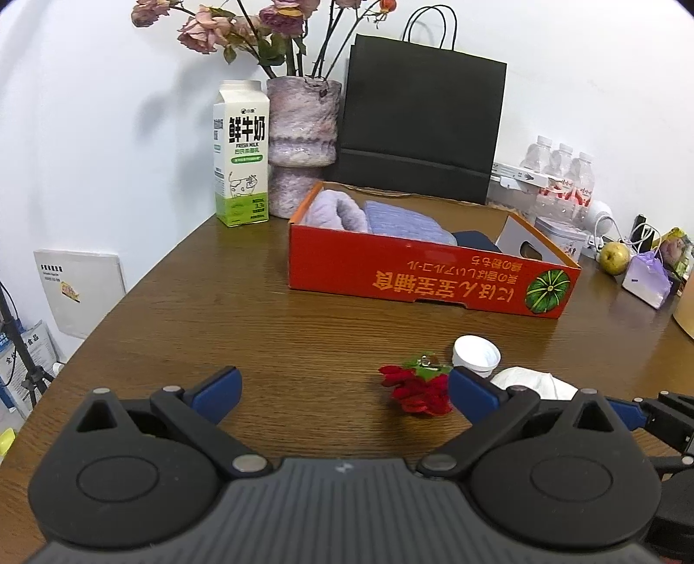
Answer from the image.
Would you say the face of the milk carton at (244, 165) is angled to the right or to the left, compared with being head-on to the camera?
right
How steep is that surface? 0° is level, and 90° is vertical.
89°
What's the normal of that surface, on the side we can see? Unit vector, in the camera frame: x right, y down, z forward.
(0.59, 0.42, -0.69)
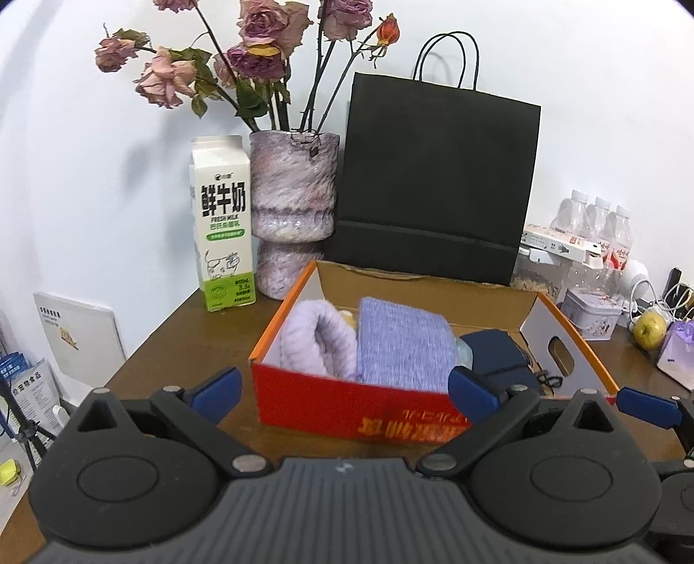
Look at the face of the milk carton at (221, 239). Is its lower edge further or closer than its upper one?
further
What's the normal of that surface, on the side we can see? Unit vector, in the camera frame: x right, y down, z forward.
(0.54, 0.37, -0.76)
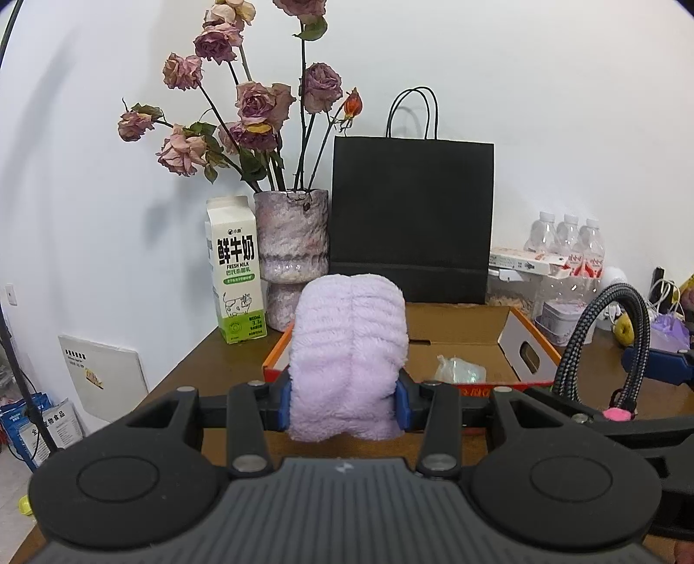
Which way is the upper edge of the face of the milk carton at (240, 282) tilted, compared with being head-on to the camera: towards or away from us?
towards
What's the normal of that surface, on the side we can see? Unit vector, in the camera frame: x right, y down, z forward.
(0.53, 0.22, -0.82)
